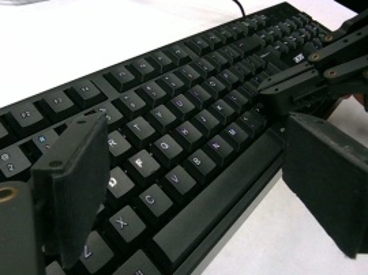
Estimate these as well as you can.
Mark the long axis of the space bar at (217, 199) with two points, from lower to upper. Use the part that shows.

(157, 262) and (275, 139)

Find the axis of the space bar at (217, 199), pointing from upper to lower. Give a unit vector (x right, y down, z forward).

(-0.64, 0.46, -0.62)

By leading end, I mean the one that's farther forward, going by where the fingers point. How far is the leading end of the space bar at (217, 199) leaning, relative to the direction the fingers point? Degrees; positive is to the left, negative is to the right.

-42

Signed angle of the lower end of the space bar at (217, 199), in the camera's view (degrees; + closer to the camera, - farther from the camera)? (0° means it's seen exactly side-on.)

38

